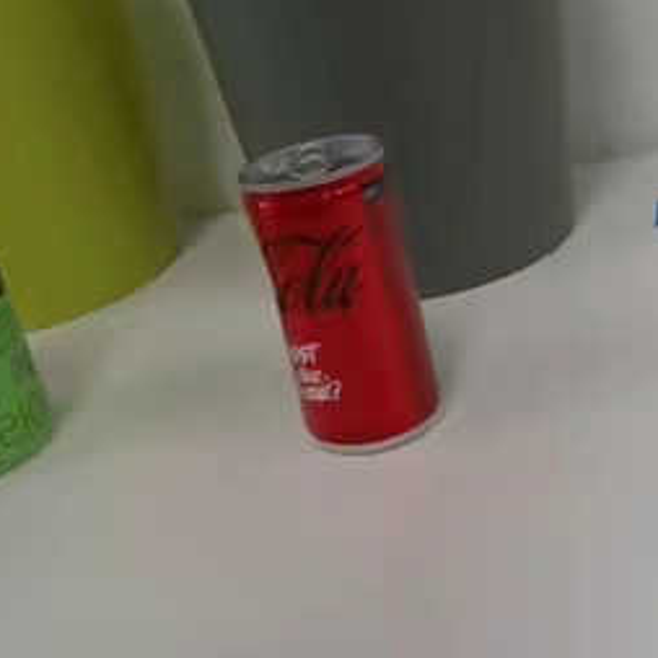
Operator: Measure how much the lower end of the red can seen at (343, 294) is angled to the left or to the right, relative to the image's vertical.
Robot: 15 degrees to the right.
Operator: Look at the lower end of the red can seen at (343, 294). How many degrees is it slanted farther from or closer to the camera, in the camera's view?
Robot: 24 degrees farther from the camera.
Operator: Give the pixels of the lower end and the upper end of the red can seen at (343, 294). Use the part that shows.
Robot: (384, 448) and (303, 142)
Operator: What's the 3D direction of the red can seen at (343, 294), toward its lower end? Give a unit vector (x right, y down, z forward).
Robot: (0.24, 0.87, 0.43)
